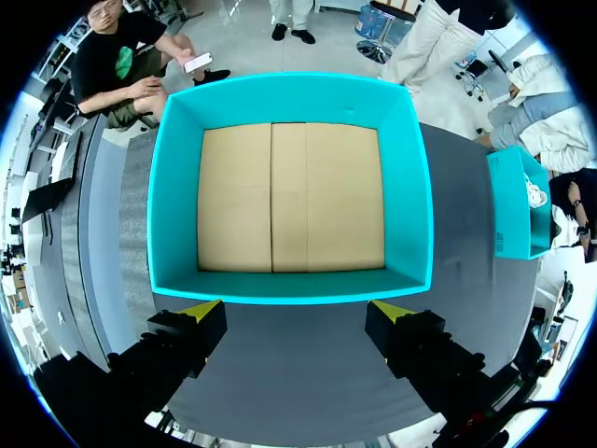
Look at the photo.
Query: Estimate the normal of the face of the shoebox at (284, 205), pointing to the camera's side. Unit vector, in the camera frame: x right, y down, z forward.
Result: [0.02, -0.03, -1.00]
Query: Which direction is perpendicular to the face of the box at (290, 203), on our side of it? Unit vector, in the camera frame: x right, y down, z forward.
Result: [0.02, -0.03, -1.00]
